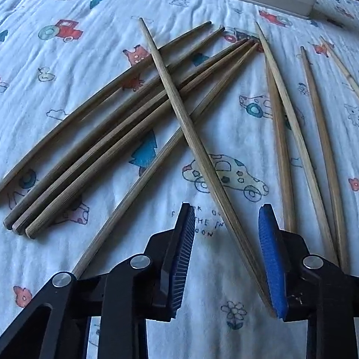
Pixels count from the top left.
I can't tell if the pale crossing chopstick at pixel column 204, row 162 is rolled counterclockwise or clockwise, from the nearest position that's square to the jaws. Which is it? counterclockwise
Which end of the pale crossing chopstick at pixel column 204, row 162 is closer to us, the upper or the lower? the lower end
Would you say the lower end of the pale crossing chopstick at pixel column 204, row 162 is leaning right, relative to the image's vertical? yes
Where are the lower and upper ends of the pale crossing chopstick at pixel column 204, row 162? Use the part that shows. column 273, row 304 and column 141, row 17
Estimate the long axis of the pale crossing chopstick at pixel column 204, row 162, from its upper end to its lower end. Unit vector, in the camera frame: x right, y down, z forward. (0.37, 0.88, -0.28)
